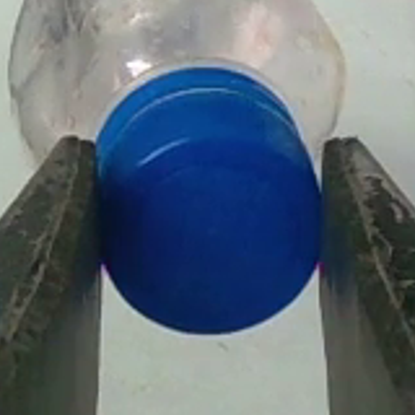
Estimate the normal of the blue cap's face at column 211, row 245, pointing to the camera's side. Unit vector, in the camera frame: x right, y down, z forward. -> x=0.00, y=0.43, z=-0.90
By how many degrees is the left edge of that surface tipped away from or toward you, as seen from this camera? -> 0°
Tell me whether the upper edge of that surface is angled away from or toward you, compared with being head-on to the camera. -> Toward
